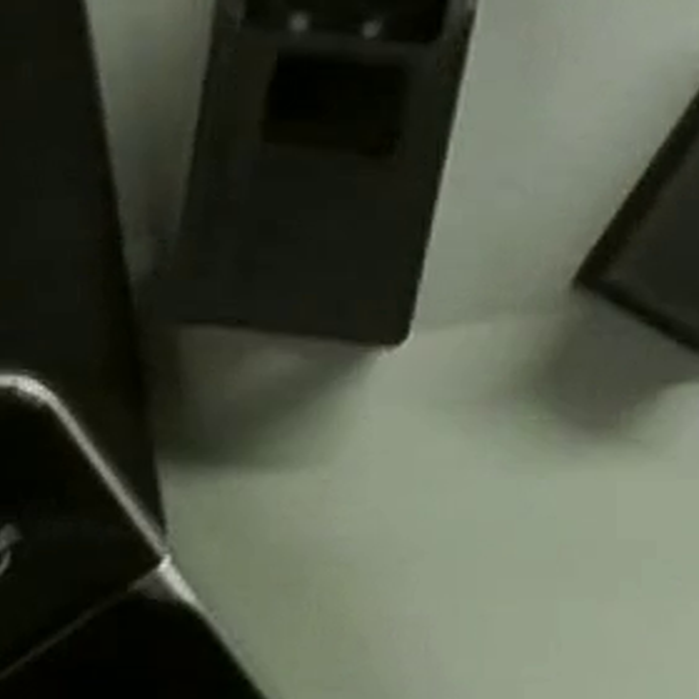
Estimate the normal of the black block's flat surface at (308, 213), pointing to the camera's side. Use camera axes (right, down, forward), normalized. [0.05, 0.02, -1.00]
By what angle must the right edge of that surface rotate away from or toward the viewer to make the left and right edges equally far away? turn it toward the viewer by 1°
